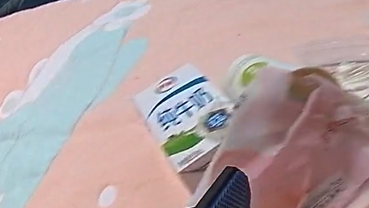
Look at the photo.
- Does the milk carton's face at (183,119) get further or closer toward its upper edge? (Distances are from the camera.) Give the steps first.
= Normal (right, down, forward): [-0.33, -0.73, -0.60]
Result: Further.
